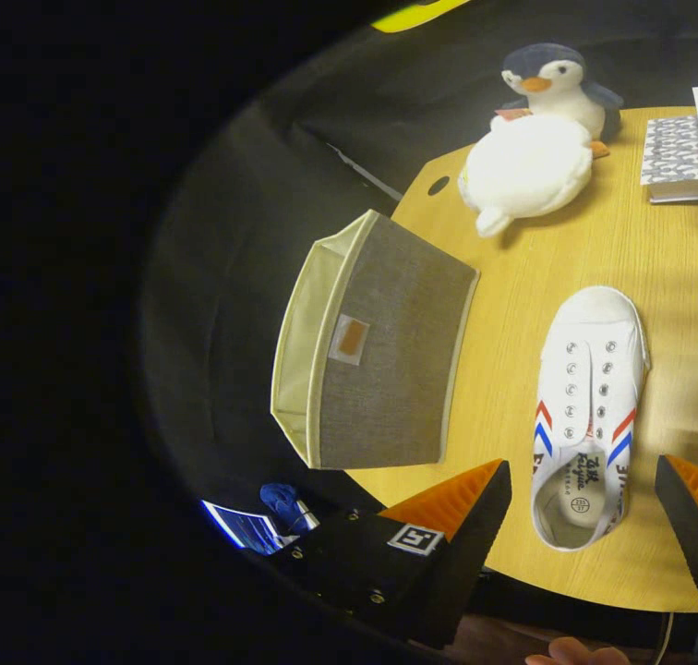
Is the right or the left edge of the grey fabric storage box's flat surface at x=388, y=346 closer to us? Left.
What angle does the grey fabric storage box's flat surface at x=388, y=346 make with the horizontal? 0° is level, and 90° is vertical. 85°.
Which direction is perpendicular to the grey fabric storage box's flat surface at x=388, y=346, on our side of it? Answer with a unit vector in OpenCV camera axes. [0.47, 0.01, -0.88]
